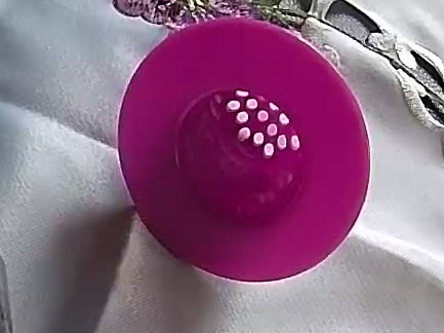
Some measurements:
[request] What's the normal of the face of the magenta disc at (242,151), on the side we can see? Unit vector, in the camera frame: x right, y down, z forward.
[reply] x=-0.24, y=0.28, z=-0.93
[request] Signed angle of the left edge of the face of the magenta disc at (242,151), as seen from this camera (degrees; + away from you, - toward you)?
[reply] 12
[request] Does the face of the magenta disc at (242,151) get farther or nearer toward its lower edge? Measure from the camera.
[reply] farther
